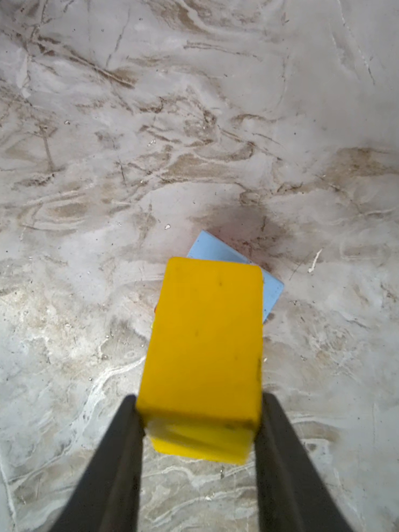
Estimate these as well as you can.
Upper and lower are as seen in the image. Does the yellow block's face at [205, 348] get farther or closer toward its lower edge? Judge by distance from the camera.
Closer
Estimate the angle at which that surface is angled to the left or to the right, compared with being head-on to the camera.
Left by 2 degrees
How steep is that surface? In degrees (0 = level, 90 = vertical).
43 degrees
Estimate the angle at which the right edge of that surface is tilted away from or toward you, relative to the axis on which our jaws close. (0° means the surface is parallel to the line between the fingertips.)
Toward by 3 degrees
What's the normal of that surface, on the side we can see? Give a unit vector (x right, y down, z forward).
x=-0.04, y=-0.56, z=-0.82
